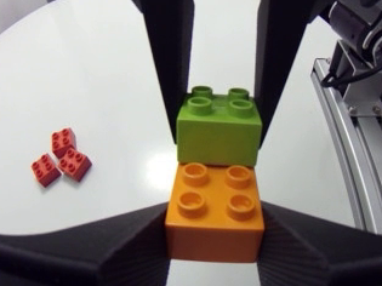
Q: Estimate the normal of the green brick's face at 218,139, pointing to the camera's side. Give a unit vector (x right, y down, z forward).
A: x=-0.11, y=0.44, z=-0.89
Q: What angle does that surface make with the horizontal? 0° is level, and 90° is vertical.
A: 61 degrees
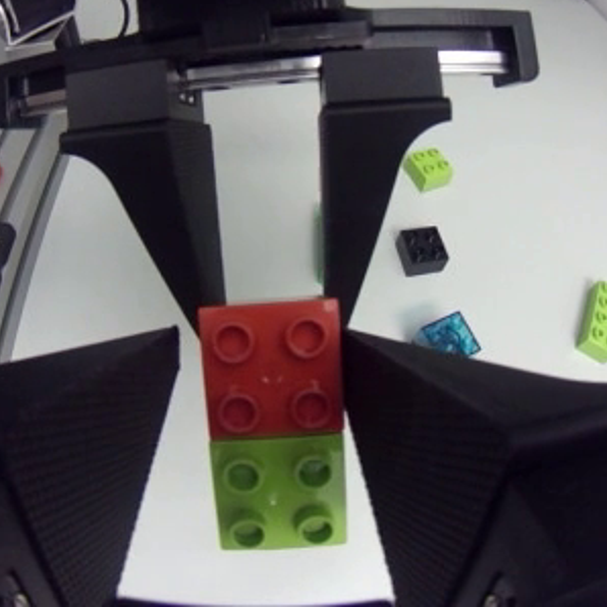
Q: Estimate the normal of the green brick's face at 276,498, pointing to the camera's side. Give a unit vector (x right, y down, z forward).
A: x=0.09, y=-0.05, z=-0.99
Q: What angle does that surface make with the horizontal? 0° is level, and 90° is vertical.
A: 24 degrees
